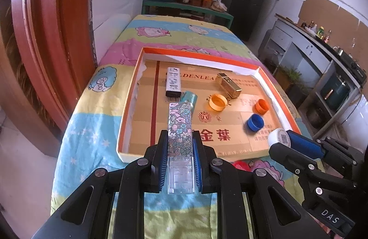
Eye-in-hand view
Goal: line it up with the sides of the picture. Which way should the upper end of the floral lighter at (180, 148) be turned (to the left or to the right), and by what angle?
turn it to the right by 2°

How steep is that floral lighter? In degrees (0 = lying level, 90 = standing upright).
13°

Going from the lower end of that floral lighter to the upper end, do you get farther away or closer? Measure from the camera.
farther away

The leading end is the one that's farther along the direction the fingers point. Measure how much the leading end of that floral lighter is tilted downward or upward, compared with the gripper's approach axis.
upward by 44°

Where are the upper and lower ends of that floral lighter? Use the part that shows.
(178, 102) and (182, 194)

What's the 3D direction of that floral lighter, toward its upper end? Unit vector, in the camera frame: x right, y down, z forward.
[-0.05, -0.93, 0.37]

